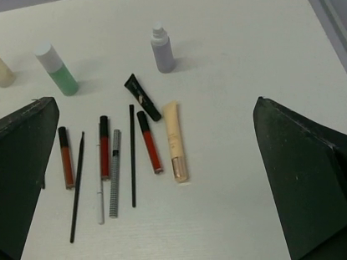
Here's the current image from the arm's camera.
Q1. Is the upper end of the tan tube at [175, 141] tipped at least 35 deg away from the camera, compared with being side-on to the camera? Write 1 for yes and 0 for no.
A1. 0

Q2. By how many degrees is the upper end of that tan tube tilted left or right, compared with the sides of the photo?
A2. 9 deg left.

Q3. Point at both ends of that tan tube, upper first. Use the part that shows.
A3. [168, 102] and [181, 182]

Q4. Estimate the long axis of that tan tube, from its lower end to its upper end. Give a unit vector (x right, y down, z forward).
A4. x=-0.14, y=-0.87, z=0.48

